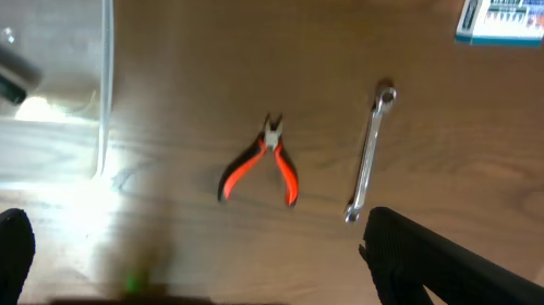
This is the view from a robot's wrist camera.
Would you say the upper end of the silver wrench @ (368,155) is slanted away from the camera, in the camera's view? No.
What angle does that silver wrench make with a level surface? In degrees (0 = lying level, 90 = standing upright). 1°.
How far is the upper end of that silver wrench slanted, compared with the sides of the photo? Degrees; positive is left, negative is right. -13
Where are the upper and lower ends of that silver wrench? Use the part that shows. (384,86) and (352,224)
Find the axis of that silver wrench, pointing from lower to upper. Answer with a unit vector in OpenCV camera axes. x=0.13, y=-0.91, z=-0.40
